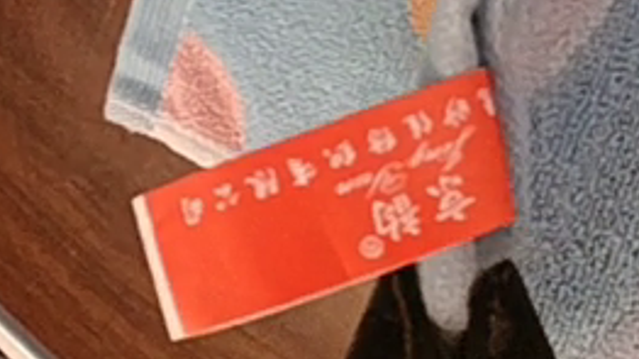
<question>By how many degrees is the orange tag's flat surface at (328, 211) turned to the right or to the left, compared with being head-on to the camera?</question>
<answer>Left by 6°</answer>
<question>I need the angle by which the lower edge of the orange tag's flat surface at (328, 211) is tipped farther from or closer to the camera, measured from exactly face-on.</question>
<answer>Farther by 8°</answer>
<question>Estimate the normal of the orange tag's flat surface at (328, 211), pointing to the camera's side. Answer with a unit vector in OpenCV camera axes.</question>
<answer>(-0.11, 0.09, -0.99)</answer>
